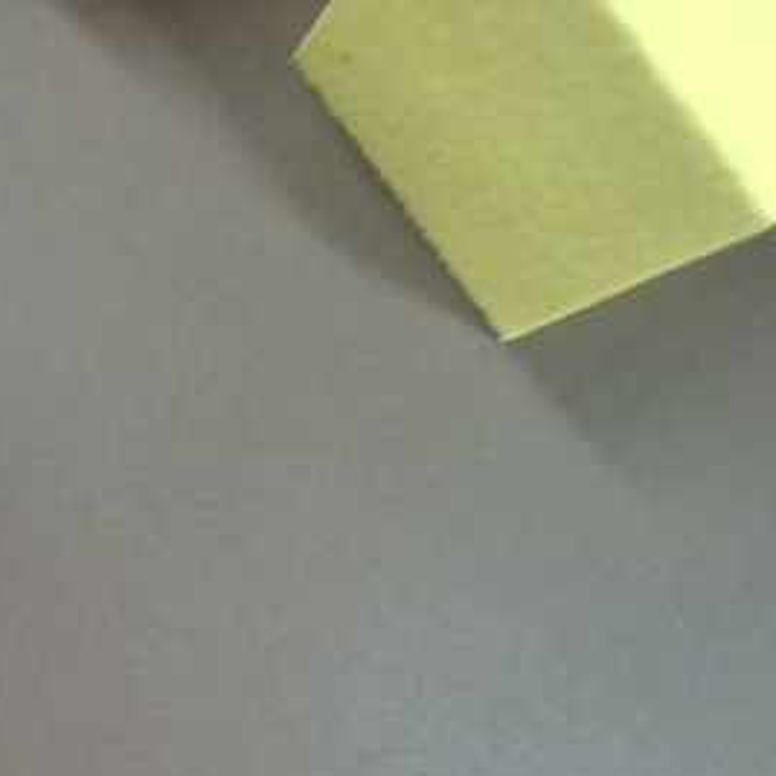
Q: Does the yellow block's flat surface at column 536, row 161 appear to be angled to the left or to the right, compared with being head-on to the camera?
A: left
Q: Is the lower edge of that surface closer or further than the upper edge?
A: further
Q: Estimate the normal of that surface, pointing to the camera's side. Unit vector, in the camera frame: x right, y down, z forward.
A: [-0.71, 0.58, -0.41]
